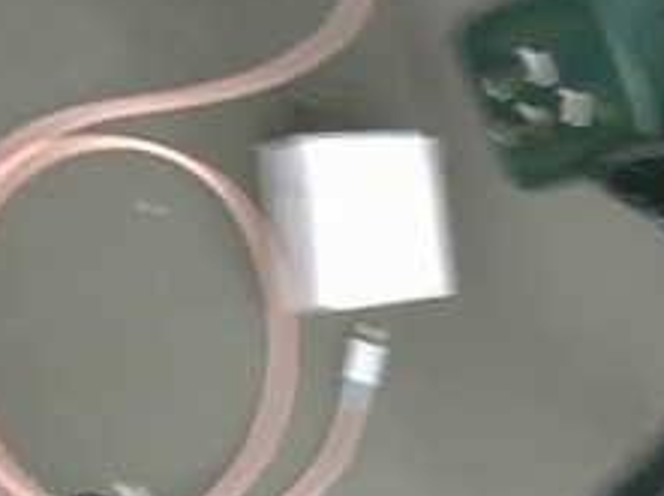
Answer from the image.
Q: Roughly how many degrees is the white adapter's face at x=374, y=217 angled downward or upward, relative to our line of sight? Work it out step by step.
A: Normal (right, down, forward): x=0.55, y=-0.08, z=-0.83
Result: Upward by 7°.
